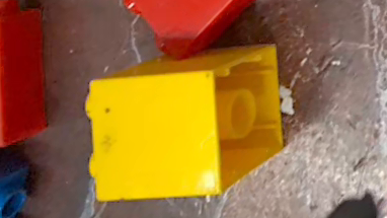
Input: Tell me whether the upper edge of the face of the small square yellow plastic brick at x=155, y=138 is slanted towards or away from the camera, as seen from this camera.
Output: Towards
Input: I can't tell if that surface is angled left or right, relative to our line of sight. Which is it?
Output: Left
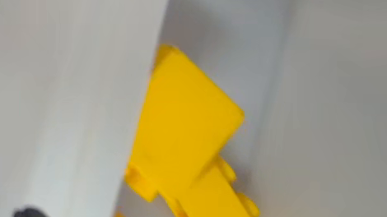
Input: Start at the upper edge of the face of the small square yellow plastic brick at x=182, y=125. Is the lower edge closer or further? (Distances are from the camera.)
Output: Further
